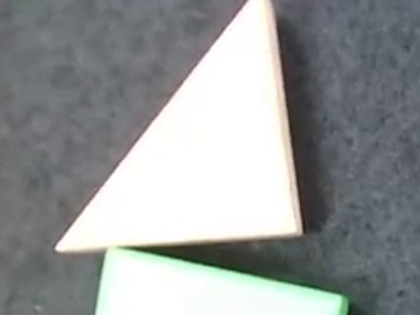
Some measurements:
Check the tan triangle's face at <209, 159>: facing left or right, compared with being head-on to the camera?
left
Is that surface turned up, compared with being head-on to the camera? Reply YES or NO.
YES
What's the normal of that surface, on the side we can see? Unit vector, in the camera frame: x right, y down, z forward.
[-0.32, -0.19, -0.93]
